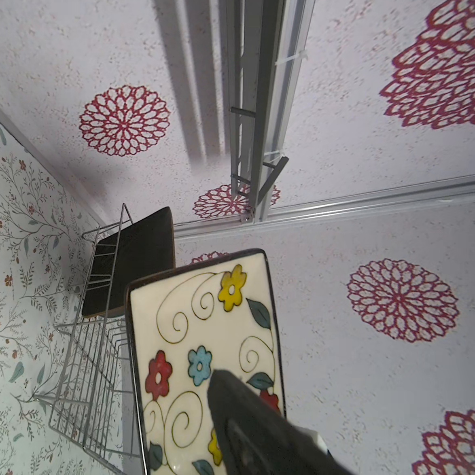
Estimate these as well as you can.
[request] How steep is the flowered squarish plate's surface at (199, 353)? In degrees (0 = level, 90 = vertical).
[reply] 49 degrees
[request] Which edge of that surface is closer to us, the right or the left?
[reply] left
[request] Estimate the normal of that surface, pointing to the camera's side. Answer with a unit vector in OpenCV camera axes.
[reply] x=0.71, y=-0.02, z=-0.70
